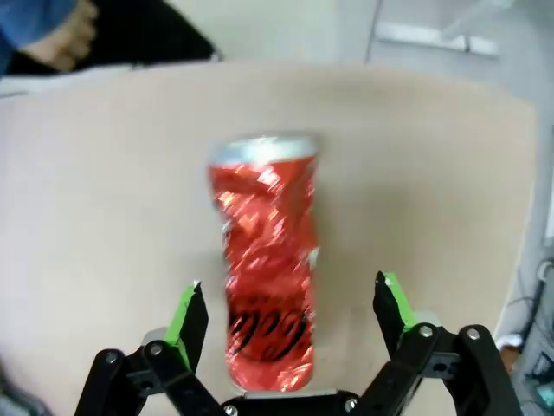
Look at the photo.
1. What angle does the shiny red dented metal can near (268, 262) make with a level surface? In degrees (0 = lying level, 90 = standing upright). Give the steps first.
Ends: upper (260, 133); lower (277, 391)
Axis, lower to upper (right, down, forward): (-0.05, -0.98, -0.20)
Up: (-0.11, 0.18, -0.98)
Result: 1 deg.
